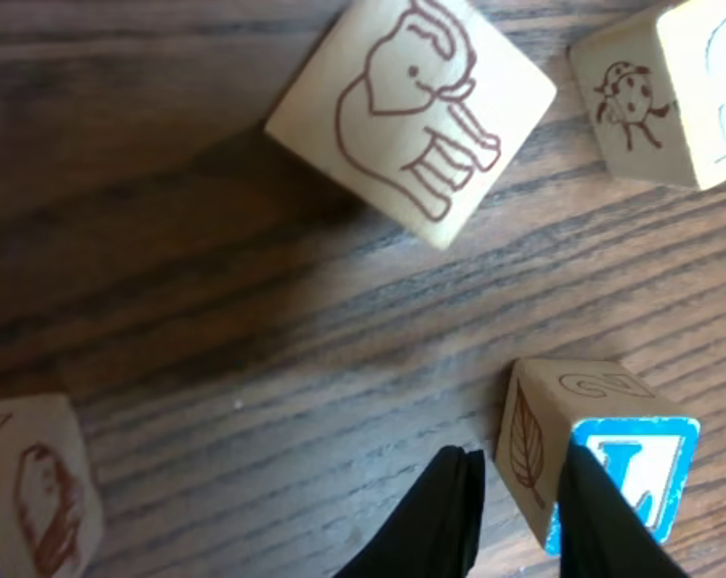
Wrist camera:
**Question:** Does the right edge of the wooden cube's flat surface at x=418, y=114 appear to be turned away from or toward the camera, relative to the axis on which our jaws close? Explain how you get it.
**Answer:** Normal (right, down, forward): (0.09, 0.26, -0.96)
Line between the fingertips: (0.97, 0.01, -0.26)
Result: away

